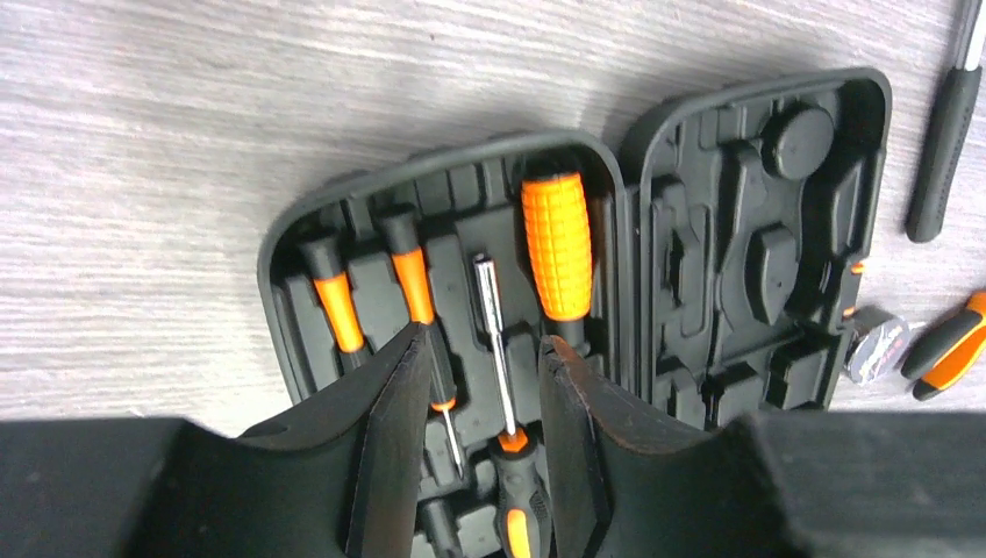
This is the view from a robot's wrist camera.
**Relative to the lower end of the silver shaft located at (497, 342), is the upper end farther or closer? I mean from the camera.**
Closer.

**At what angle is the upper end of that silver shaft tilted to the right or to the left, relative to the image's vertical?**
9° left.

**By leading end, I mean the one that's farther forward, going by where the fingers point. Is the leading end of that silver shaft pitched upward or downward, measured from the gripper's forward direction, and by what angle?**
70° up.

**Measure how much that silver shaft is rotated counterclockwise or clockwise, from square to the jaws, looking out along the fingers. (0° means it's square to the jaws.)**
8° CCW.

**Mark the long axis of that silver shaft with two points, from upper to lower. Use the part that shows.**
(482, 253) and (512, 435)

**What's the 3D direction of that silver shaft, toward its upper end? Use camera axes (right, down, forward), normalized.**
[-0.13, -0.86, -0.49]

